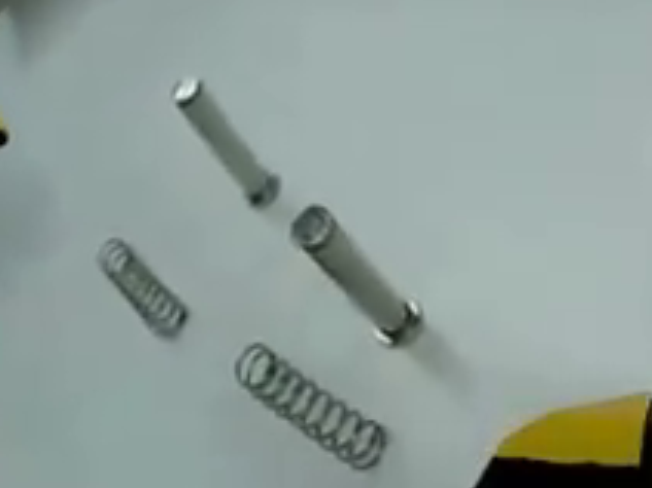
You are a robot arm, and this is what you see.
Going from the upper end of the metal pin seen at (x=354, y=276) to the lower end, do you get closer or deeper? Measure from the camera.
deeper
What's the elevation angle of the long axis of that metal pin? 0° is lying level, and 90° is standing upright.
89 degrees
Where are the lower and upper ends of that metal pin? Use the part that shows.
(x=411, y=336) and (x=301, y=214)
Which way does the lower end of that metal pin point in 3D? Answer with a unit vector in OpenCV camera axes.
x=0.45, y=0.50, z=0.74
